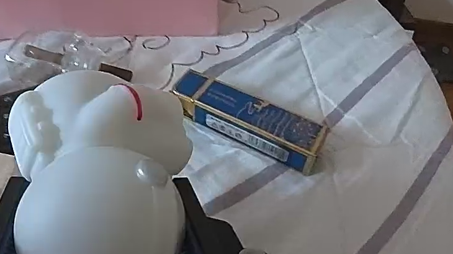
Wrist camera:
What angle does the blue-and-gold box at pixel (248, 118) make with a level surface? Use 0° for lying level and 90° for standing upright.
1 degree
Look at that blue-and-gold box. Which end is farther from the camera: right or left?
left
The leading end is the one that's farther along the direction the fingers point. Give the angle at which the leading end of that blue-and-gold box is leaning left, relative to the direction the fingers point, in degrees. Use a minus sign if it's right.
45
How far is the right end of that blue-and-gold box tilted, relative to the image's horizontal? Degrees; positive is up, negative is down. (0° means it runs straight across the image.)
-25
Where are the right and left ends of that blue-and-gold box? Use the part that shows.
(320, 153) and (175, 84)
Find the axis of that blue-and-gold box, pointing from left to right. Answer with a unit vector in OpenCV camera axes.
(0.85, 0.42, -0.31)
